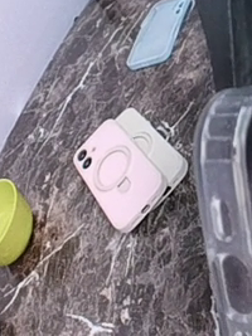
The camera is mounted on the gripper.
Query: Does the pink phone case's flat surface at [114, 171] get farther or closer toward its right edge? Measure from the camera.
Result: closer
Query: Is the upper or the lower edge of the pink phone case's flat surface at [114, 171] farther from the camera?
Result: upper
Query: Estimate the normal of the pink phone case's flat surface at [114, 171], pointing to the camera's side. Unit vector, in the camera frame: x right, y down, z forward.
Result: [-0.62, -0.49, -0.61]
